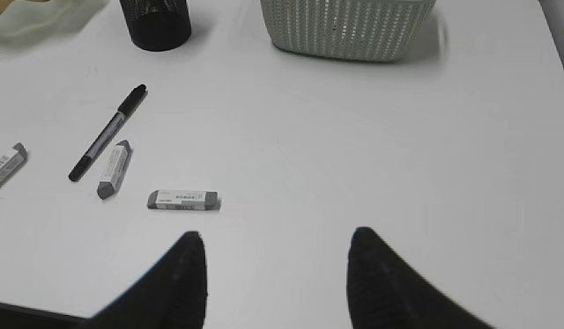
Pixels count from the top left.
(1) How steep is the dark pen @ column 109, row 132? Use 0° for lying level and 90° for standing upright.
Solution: 1°
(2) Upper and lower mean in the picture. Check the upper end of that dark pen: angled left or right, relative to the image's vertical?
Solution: right
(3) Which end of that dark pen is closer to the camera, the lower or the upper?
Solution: the lower end
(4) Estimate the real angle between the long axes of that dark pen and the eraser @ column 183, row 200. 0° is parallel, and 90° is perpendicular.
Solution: 77°
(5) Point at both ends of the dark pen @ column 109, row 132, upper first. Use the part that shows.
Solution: column 144, row 85 and column 71, row 180
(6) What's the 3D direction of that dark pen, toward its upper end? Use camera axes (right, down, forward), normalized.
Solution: x=0.30, y=-0.75, z=0.59
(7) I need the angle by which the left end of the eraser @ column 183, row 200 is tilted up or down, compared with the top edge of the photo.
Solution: up by 1°
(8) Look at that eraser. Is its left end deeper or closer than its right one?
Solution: deeper
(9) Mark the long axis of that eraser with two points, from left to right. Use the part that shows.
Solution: column 147, row 199 and column 217, row 201
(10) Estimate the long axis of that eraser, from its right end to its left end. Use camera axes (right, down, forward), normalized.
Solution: x=-0.99, y=-0.01, z=0.11
